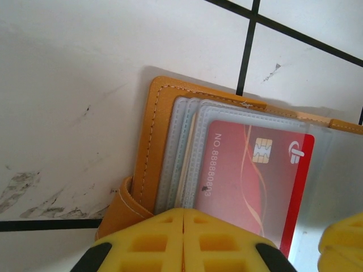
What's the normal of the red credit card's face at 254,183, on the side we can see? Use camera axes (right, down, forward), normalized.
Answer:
x=0.30, y=0.14, z=-0.95
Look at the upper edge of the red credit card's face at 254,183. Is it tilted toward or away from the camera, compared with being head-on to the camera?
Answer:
toward
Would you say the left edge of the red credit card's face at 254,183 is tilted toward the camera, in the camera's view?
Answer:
yes
